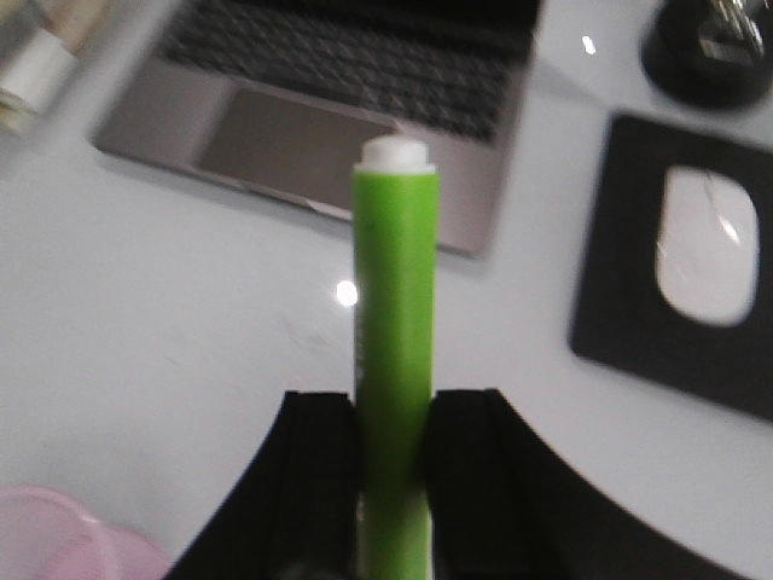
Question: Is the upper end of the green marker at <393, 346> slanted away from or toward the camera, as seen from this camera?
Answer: toward

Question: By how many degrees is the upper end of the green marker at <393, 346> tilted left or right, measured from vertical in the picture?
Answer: right by 1 degree

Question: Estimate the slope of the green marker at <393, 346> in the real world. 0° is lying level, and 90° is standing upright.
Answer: 44 degrees

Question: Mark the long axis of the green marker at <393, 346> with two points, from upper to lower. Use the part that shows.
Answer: <397, 135> and <389, 579>

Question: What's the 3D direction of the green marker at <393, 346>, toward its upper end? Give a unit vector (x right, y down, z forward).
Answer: [0.01, -0.95, -0.31]

